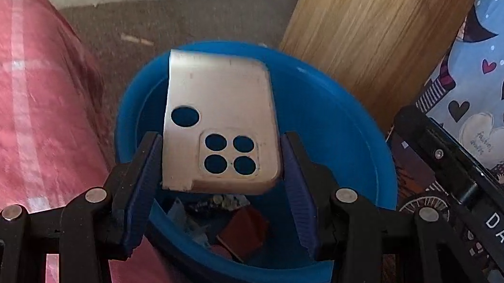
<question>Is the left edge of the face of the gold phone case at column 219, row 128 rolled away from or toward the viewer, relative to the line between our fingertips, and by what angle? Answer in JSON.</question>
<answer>{"direction": "toward", "degrees": 4}</answer>
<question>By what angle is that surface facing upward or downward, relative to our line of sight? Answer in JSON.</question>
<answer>{"direction": "up", "degrees": 26}</answer>
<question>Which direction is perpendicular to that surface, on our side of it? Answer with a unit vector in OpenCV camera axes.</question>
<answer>(0.18, -0.40, -0.90)</answer>
